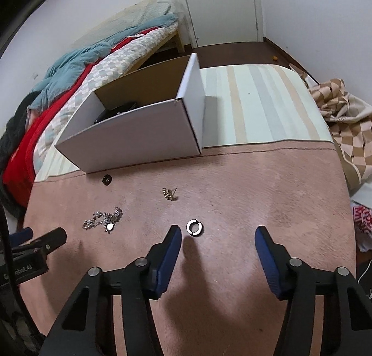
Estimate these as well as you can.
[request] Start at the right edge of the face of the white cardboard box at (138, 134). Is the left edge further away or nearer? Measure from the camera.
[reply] further away
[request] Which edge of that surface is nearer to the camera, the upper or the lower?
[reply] upper
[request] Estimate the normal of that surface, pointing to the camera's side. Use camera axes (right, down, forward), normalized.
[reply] [-0.07, 0.86, -0.50]
